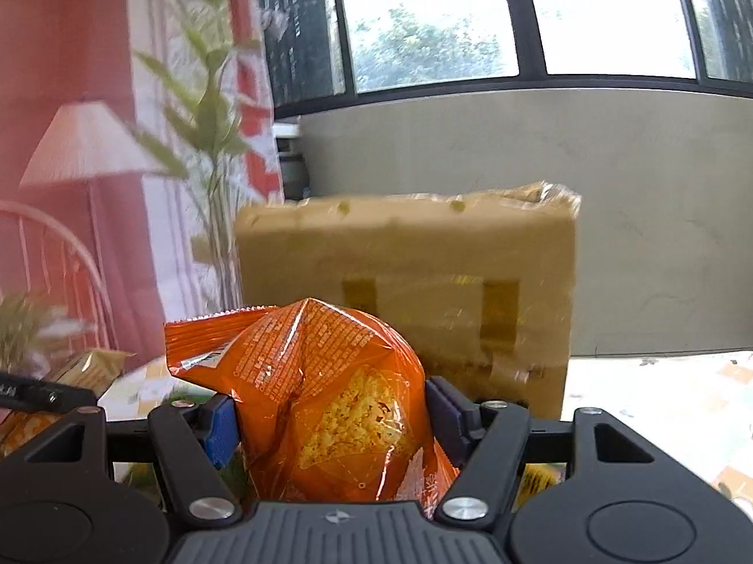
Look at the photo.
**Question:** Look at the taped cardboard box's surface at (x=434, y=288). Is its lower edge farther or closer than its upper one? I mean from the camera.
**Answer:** farther

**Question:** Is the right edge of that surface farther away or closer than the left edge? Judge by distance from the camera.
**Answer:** closer

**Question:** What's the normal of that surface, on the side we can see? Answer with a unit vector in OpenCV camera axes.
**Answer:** (-0.30, 0.29, -0.91)

